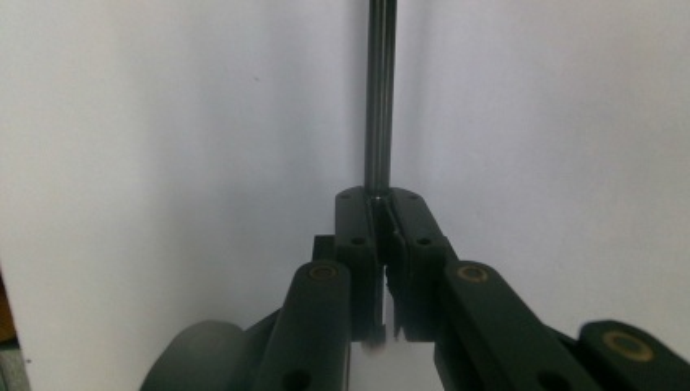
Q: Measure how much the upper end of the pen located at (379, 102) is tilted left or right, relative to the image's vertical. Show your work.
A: Ends: upper (383, 0); lower (376, 193)
Result: Right by 2 degrees.
